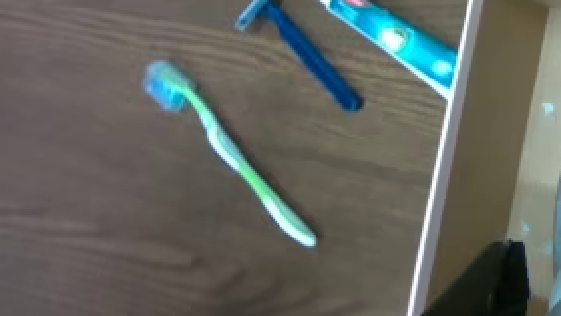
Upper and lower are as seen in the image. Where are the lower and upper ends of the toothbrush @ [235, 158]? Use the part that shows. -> [311, 248] and [154, 62]
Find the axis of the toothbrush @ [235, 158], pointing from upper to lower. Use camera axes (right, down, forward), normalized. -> (0.56, 0.70, -0.45)
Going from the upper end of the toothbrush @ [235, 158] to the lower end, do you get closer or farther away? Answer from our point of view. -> Closer.
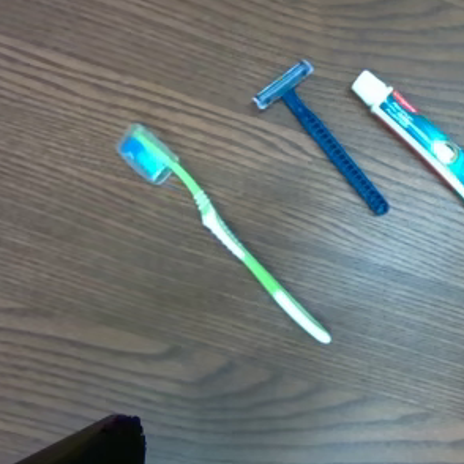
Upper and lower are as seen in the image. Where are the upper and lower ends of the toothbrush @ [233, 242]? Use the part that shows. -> [130, 126] and [325, 345]
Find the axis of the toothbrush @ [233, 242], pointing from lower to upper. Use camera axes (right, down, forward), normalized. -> (-0.65, -0.75, 0.12)
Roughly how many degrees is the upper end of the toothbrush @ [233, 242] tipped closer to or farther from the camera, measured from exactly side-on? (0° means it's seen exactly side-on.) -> Farther from the camera by 6 degrees.
